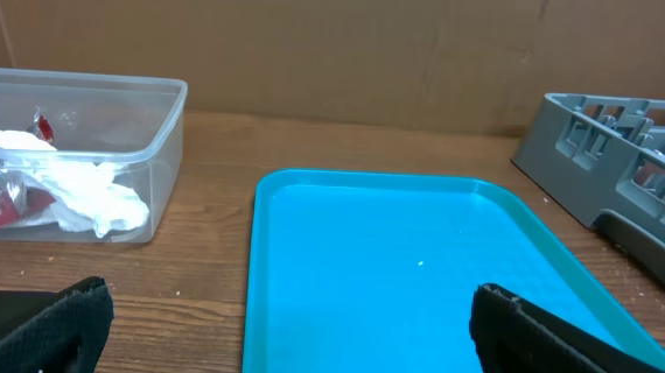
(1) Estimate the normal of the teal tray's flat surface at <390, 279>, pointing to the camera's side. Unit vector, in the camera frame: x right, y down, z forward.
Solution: [0.14, -0.83, -0.54]
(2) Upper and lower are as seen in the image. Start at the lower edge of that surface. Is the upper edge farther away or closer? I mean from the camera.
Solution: farther away
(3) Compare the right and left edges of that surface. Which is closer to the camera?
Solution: left
